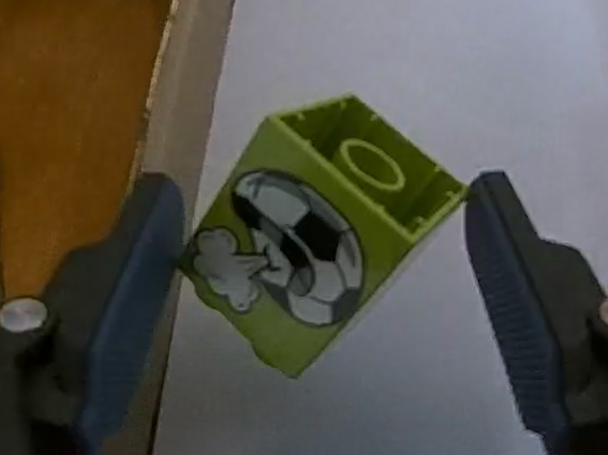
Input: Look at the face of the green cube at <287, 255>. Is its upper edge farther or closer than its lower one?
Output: closer
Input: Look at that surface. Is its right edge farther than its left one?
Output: no
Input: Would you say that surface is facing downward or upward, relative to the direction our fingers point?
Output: upward
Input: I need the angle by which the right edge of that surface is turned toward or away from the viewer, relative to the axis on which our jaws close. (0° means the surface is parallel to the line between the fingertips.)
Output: toward the viewer by 28 degrees
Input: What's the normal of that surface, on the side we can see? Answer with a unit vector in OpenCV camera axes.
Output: (-0.48, 0.27, -0.84)
